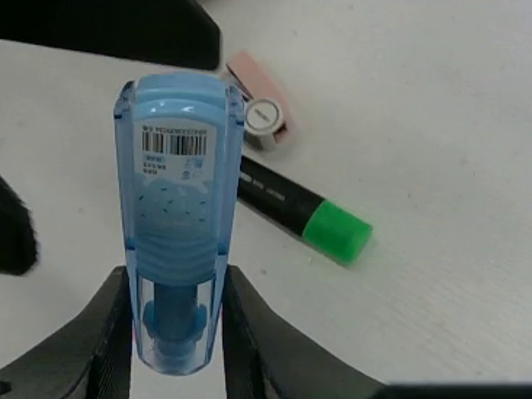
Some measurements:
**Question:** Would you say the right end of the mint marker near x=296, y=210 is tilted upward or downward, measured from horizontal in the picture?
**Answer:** downward

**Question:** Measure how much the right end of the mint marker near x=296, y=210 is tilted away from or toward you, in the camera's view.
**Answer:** 16° toward me

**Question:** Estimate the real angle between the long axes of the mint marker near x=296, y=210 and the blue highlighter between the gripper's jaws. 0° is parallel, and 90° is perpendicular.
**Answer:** 81°

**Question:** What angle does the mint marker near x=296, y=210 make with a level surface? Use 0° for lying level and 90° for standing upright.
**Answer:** 2°

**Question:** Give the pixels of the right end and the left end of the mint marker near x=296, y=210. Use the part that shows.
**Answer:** x=362, y=249 and x=233, y=172

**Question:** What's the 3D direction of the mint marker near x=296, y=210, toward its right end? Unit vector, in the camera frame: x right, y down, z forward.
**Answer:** (0.81, 0.49, -0.32)

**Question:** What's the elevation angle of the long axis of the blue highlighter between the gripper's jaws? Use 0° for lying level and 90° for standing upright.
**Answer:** 47°

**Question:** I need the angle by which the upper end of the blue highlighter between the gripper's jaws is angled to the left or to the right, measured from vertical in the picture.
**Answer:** 2° to the right

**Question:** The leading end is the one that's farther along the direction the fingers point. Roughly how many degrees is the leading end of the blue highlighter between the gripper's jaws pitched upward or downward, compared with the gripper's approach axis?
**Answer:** 72° upward

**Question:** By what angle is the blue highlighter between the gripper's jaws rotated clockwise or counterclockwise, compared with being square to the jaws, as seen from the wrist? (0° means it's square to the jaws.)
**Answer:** 2° clockwise

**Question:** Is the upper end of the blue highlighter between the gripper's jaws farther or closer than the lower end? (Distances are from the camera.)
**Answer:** closer

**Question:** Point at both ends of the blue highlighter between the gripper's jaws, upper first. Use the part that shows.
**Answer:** x=181, y=72 and x=171, y=374

